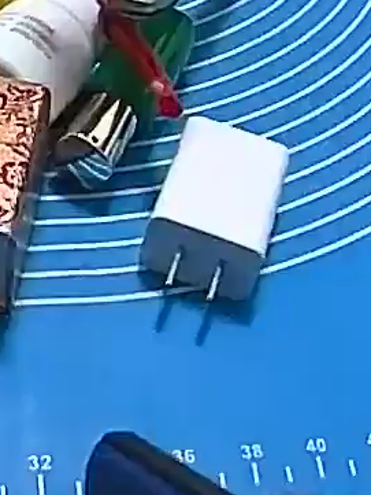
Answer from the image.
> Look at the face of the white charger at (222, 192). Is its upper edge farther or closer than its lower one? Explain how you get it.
Normal (right, down, forward): (0.22, -0.62, -0.75)
Result: Farther.
